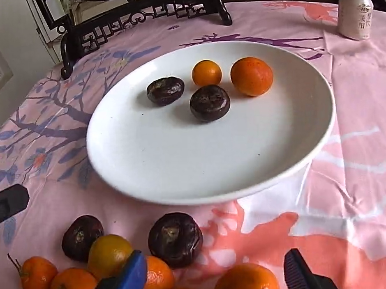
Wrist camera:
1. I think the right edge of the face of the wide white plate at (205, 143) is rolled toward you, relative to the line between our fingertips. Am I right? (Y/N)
Y
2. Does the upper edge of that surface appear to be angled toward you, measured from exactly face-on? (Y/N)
N
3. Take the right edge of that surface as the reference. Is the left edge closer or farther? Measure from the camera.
farther
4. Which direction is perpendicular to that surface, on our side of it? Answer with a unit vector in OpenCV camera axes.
[-0.23, -0.68, -0.70]
